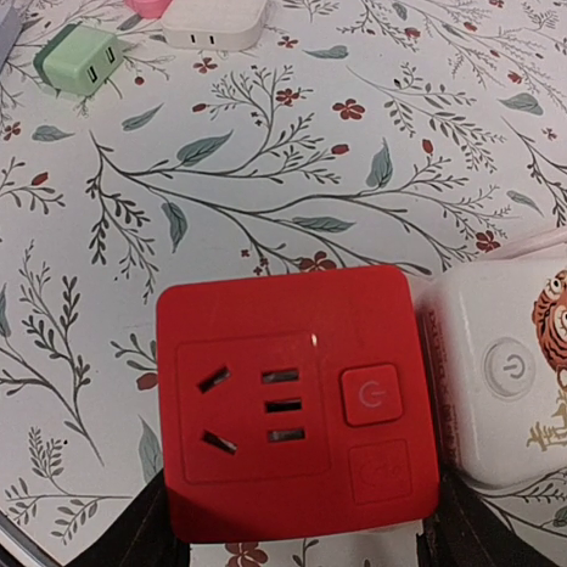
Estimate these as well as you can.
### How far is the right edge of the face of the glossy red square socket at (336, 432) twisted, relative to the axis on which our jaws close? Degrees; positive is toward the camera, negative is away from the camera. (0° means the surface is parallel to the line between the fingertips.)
-2

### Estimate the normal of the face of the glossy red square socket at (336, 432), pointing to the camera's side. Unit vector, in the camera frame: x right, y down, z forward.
(-0.02, -0.31, -0.95)

